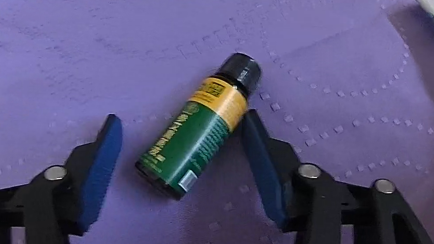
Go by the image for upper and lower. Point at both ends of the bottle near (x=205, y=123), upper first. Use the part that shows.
(x=251, y=58) and (x=156, y=186)
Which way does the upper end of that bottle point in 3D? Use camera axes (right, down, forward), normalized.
[0.53, -0.75, 0.39]
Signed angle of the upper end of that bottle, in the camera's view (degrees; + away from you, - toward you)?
23
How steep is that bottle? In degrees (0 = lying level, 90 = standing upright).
3 degrees
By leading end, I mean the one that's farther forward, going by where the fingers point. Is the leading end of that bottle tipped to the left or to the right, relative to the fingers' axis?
Right
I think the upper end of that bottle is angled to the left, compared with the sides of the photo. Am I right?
No
